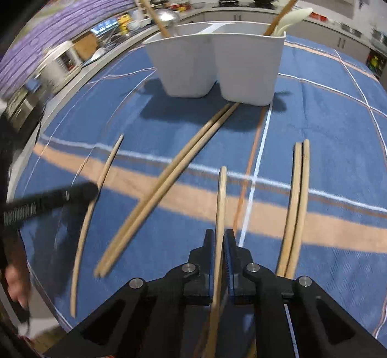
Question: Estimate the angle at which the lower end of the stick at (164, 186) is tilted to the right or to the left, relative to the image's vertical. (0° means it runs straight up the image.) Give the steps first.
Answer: Ends: lower (102, 276); upper (239, 103)
Result: 38 deg to the left.

